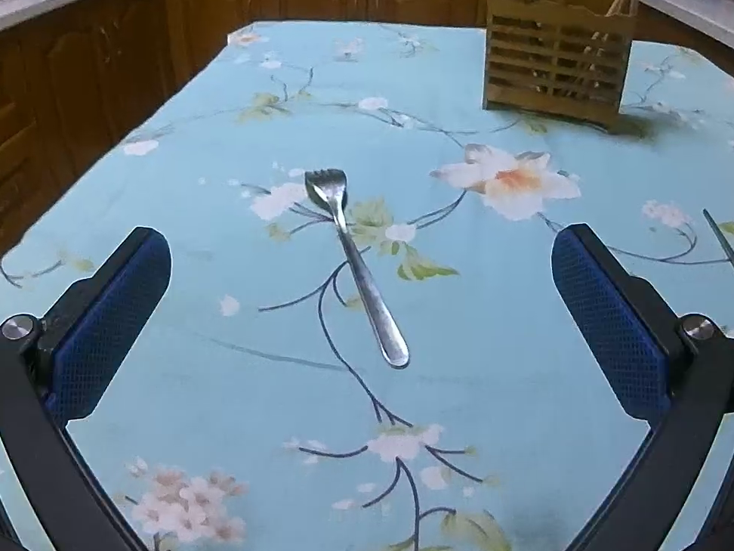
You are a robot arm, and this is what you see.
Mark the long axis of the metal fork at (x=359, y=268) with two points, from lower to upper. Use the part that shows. (x=401, y=368) and (x=319, y=167)
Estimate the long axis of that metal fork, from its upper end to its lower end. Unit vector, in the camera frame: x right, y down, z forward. (0.28, 0.69, -0.67)
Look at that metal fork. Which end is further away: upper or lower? Upper
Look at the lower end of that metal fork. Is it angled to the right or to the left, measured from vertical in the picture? Right
